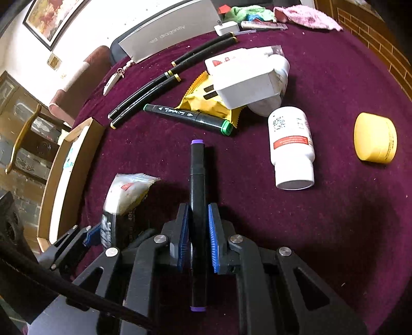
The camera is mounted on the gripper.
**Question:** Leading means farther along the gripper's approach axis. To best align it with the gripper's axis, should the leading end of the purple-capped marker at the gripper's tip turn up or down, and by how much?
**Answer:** Turn it 50 degrees down

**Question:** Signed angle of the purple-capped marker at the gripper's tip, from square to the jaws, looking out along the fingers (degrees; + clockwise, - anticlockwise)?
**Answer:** -1

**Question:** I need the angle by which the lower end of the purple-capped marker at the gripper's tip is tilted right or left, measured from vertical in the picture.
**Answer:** 1 degree right

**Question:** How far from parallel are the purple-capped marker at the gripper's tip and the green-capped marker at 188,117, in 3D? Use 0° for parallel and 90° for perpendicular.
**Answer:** 52 degrees

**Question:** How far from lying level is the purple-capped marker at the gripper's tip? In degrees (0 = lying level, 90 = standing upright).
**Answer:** 1 degree

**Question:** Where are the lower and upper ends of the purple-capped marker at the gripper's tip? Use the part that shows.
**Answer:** 200,311 and 197,139

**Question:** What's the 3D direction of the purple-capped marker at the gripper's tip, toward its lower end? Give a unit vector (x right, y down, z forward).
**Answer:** x=0.04, y=0.90, z=-0.44

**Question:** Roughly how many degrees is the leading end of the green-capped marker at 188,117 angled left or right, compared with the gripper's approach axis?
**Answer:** 48 degrees left

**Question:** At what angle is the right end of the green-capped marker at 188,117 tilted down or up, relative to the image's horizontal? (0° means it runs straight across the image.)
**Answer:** 15 degrees down

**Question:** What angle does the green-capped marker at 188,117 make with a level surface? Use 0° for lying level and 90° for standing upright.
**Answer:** 1 degree

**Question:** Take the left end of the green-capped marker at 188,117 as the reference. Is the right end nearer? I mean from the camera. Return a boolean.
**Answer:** True

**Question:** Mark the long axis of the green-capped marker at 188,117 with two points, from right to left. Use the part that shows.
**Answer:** 233,130 and 143,106

